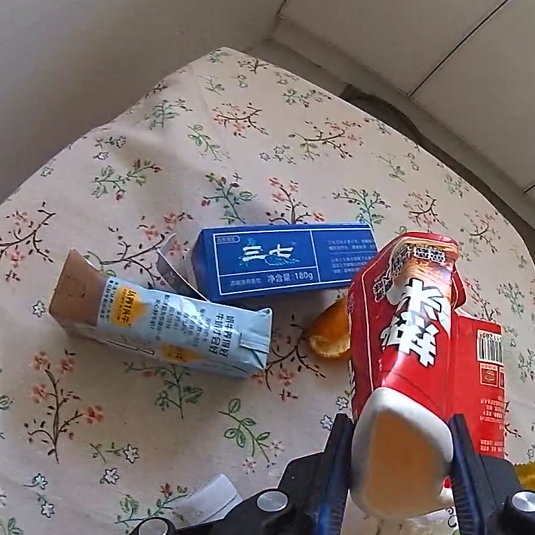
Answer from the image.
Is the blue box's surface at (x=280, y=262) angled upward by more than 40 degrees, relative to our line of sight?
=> No.
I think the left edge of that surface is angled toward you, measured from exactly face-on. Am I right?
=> Yes.
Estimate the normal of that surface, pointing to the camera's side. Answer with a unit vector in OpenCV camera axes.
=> x=0.28, y=-0.27, z=-0.92
